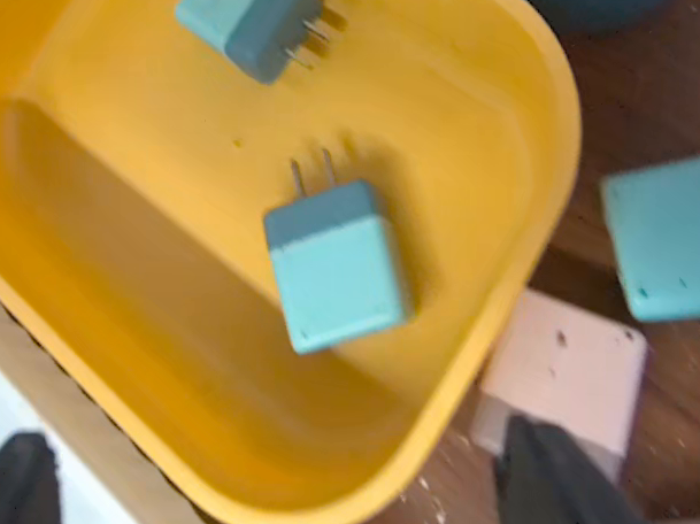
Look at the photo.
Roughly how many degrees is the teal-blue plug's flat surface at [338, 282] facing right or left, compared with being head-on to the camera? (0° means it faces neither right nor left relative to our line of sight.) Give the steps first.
Normal (right, down, forward): x=-0.20, y=0.01, z=-0.98
Result: Left by 13 degrees

